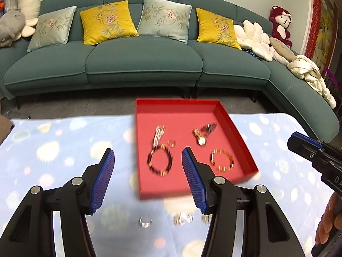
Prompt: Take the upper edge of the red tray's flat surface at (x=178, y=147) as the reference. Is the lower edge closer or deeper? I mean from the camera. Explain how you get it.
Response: Normal (right, down, forward): (0.16, -0.68, -0.71)
Result: Closer

